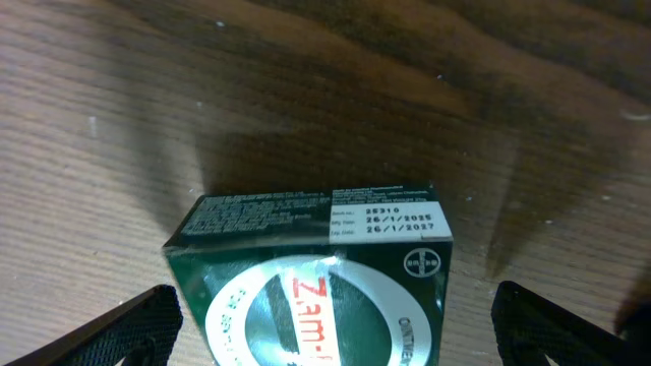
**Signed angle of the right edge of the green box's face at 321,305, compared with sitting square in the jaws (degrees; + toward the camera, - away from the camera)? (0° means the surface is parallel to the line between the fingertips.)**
3

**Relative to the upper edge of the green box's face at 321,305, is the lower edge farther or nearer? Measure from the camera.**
farther

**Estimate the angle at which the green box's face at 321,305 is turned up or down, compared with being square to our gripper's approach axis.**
0 degrees

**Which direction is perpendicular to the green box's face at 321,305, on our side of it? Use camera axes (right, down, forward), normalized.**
[-0.07, 0.44, -0.89]

